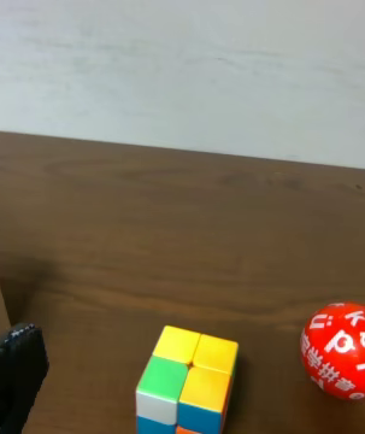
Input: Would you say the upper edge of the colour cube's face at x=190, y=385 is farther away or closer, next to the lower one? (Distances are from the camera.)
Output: farther away
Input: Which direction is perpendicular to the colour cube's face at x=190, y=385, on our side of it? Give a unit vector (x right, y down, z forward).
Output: [0.02, -0.85, -0.52]
